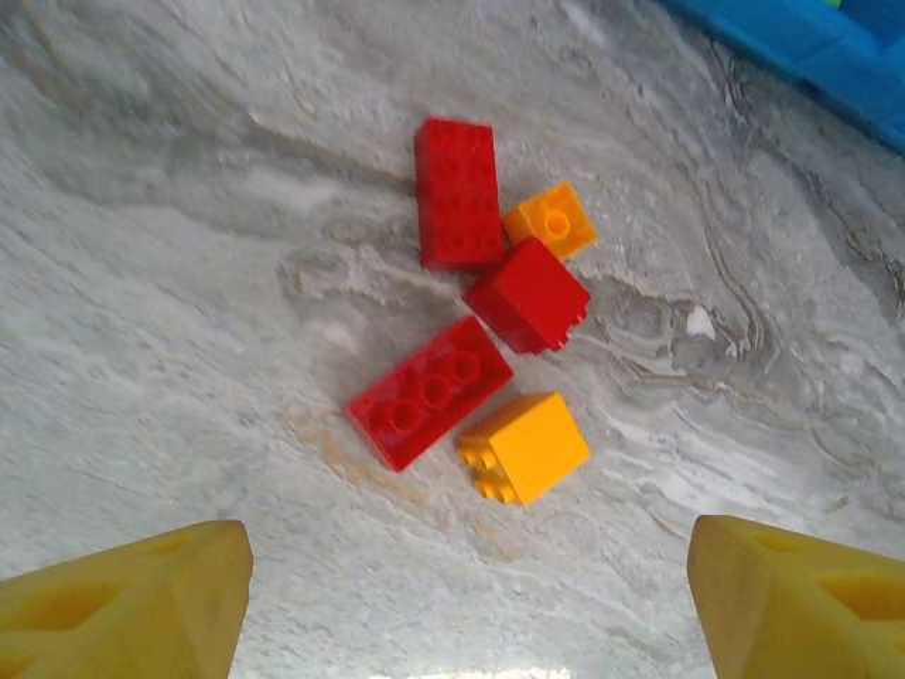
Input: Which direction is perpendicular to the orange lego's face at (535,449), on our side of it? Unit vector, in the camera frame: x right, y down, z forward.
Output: x=0.36, y=-0.13, z=-0.92
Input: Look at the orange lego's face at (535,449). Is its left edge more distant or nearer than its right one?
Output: Nearer
